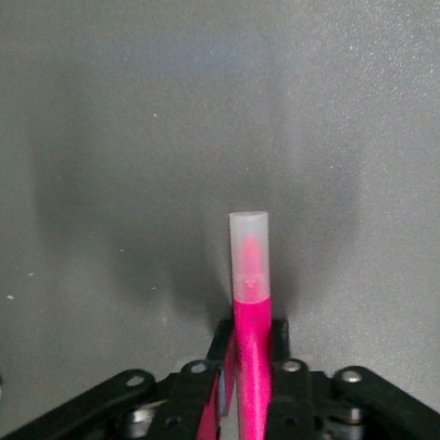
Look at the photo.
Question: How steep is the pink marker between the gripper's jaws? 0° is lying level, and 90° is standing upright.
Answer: 5°

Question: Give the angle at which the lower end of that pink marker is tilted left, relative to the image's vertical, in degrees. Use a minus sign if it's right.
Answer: -2

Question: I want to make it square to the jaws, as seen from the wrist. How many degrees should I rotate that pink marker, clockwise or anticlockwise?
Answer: turn it 1° clockwise

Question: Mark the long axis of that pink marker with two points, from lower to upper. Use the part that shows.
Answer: x=257, y=439 and x=248, y=212

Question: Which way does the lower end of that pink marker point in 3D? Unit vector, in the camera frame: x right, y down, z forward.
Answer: (0.04, 1.00, 0.06)

